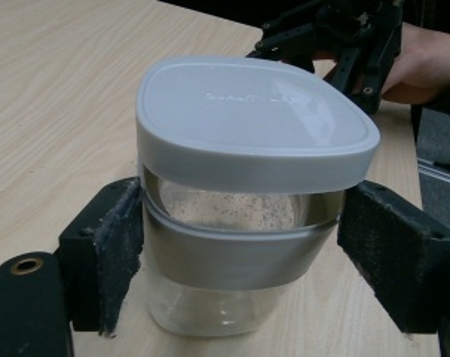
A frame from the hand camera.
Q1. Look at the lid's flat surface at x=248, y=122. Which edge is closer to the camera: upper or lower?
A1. Lower.

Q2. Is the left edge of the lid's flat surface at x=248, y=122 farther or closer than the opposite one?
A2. Closer.

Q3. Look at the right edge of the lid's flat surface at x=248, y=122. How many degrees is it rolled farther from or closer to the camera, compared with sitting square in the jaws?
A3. 6° farther.

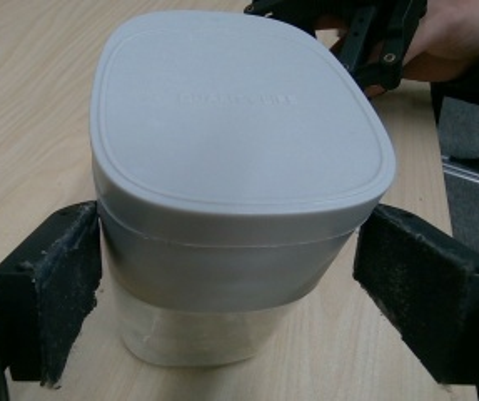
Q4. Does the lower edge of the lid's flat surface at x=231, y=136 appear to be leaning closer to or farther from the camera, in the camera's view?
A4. Closer.

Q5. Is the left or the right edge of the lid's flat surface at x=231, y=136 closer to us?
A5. Left.

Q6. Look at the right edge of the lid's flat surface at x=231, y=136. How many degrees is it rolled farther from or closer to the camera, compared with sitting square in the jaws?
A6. 6° farther.

